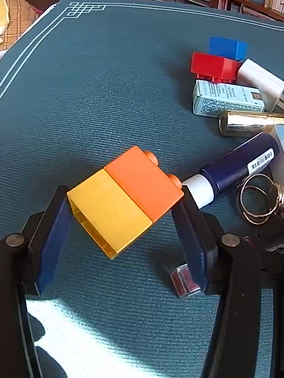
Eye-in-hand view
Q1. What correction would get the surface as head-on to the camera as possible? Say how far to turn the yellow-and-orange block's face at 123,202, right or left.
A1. turn it left by 5°

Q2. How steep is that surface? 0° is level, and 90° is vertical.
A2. 10°

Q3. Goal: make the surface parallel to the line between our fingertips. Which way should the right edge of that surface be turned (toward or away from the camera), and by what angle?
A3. turn it toward the camera by 3°

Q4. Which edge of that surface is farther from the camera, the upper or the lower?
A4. upper

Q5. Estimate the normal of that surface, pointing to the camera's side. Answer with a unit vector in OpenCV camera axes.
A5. x=0.15, y=-0.36, z=-0.92

